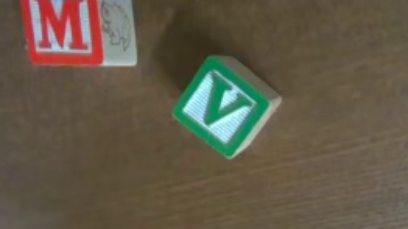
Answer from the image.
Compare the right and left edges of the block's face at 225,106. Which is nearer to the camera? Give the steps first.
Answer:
Normal (right, down, forward): [-0.30, 0.11, -0.95]
Result: right
